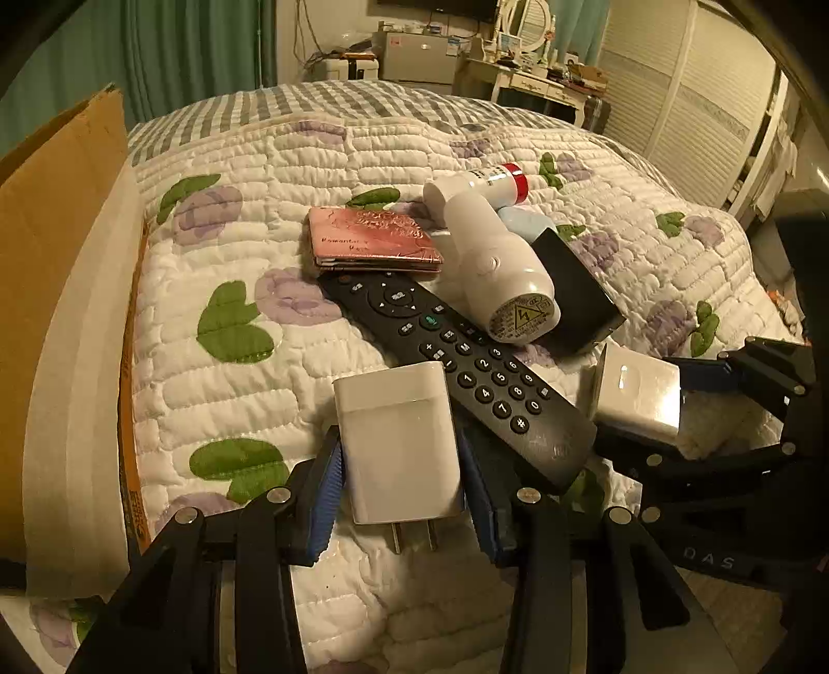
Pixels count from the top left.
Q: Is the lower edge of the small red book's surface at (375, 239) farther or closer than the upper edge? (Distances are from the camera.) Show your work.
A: Normal (right, down, forward): x=0.27, y=-0.71, z=-0.65
Result: closer
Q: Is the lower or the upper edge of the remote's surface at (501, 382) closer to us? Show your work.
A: Normal (right, down, forward): x=0.11, y=-0.62, z=-0.78
Result: lower
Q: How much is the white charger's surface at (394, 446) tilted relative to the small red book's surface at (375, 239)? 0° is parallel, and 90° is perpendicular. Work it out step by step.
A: Normal (right, down, forward): x=-0.15, y=-0.27, z=-0.95
Other normal: x=0.27, y=-0.71, z=-0.65
Result: 39°
